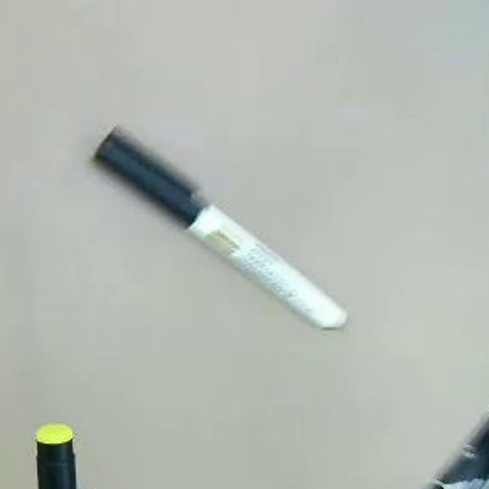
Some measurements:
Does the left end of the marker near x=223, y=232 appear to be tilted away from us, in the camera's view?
No.

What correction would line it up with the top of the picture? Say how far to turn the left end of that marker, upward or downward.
Turn it 39 degrees down.

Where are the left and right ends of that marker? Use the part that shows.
x=102, y=141 and x=338, y=330

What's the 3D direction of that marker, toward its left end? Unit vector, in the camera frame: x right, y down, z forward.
x=-0.71, y=-0.57, z=-0.42

